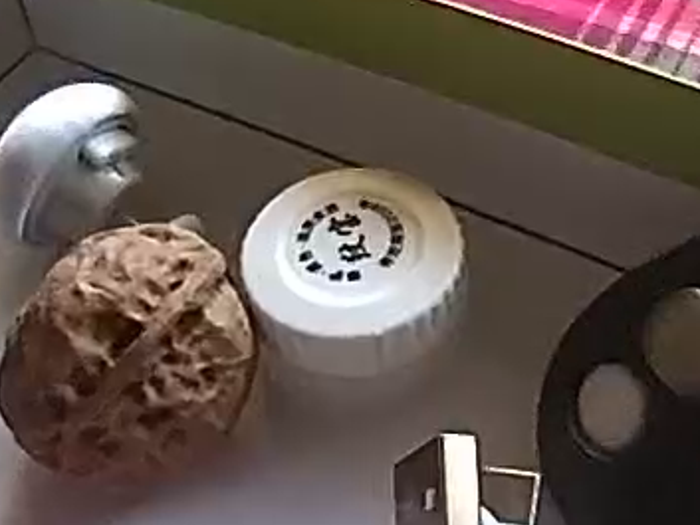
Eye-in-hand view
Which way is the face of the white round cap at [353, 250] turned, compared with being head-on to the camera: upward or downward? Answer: up
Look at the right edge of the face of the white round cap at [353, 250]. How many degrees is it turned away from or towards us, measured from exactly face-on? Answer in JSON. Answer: {"direction": "towards", "degrees": 8}
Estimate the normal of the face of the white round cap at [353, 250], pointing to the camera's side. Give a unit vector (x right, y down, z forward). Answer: [-0.11, -0.63, -0.77]
